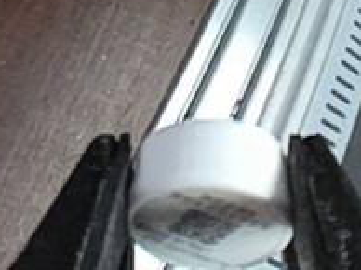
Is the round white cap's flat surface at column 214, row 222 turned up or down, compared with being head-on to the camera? Down
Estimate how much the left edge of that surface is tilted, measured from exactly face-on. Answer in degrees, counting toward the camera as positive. -3
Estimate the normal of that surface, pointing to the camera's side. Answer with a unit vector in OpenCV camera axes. (-0.06, 0.79, -0.61)
